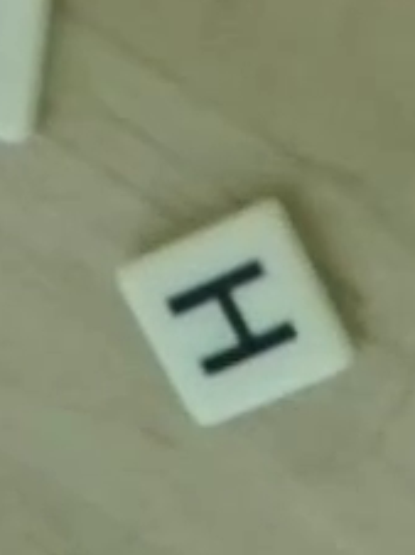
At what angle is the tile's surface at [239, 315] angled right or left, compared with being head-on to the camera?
16° left
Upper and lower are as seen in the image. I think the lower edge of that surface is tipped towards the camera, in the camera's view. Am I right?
no
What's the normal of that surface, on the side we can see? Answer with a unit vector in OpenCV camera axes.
x=-0.29, y=0.21, z=-0.93
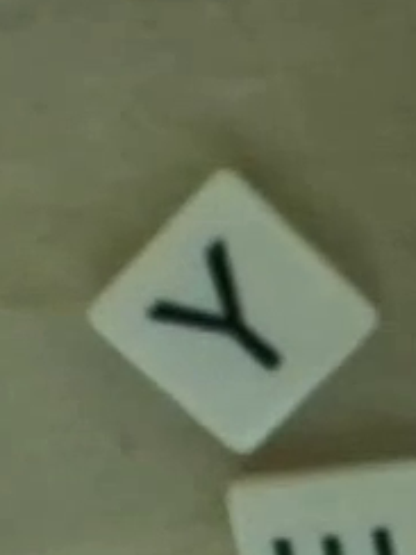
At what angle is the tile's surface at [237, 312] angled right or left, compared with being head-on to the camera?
10° left
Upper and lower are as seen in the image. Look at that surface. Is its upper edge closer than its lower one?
yes
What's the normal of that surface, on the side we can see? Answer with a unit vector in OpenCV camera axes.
x=-0.19, y=0.20, z=-0.96
